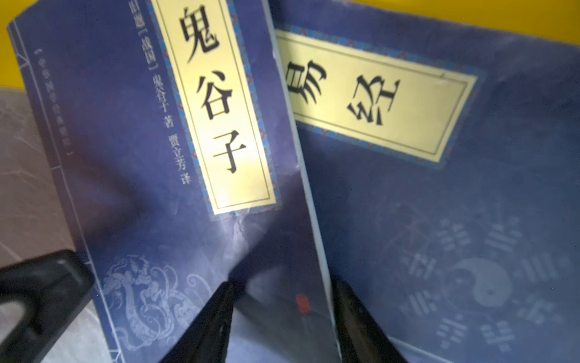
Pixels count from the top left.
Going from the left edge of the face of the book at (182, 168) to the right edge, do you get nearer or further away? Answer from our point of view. nearer
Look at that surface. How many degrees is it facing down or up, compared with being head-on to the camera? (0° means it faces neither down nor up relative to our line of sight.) 12° down
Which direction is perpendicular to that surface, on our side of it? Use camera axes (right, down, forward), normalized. [-0.19, 0.21, -0.96]
